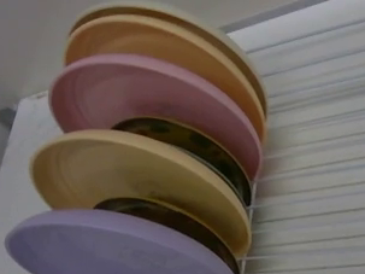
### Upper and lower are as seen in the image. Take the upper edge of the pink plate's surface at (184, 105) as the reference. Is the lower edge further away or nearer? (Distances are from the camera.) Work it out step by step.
Normal (right, down, forward): (-0.34, 0.74, -0.58)
Result: Further away.

